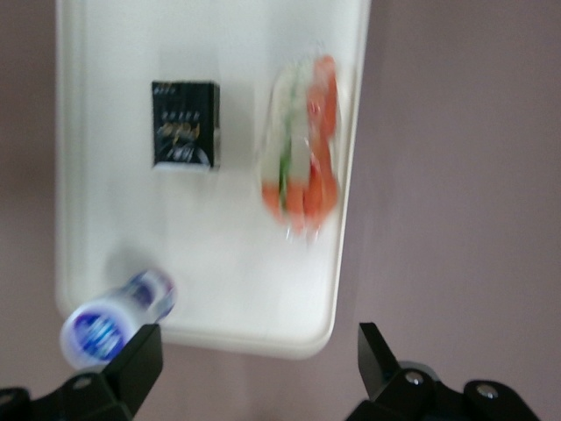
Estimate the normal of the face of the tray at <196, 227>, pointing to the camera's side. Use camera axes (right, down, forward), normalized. x=-0.09, y=0.13, z=-0.99
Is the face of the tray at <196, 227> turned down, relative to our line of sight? yes
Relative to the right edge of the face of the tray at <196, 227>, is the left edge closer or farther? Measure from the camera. farther
